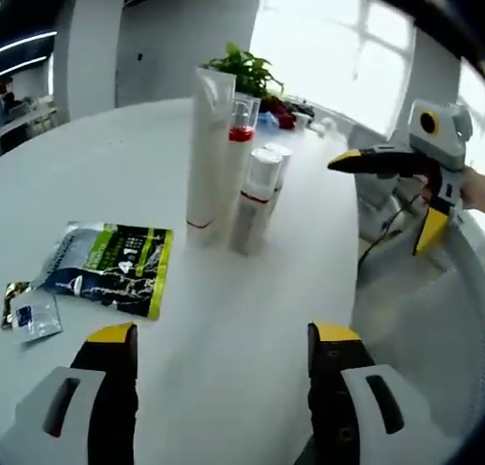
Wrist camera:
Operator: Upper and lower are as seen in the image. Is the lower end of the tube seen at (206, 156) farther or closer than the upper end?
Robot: farther
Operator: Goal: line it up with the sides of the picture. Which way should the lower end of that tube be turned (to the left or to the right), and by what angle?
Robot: turn it 7° right
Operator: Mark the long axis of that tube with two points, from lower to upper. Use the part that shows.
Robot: (197, 244) and (218, 69)
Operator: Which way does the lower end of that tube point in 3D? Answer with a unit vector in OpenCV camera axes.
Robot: [-0.21, 0.73, 0.65]
